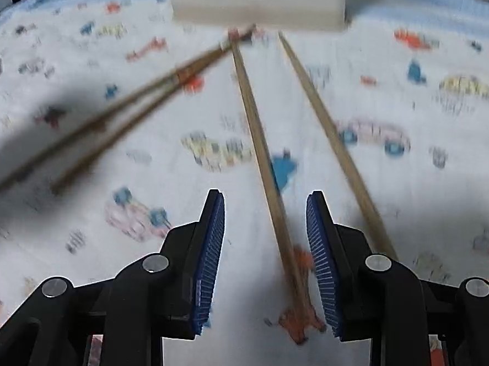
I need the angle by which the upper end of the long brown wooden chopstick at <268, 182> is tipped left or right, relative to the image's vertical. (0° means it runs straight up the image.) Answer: Left by 14 degrees.
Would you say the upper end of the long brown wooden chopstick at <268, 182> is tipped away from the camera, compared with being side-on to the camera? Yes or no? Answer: Yes.
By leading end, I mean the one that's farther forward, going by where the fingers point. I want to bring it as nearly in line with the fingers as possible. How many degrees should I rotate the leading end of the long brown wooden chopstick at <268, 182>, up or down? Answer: Turn it down by 29 degrees.
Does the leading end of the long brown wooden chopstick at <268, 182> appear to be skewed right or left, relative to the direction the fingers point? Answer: Left.
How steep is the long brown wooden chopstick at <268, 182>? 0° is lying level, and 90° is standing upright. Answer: 0 degrees.
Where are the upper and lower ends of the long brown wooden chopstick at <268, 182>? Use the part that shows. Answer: <234, 44> and <303, 318>
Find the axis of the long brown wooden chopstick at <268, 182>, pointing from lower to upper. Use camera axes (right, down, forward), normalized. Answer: x=-0.16, y=-0.81, z=0.56
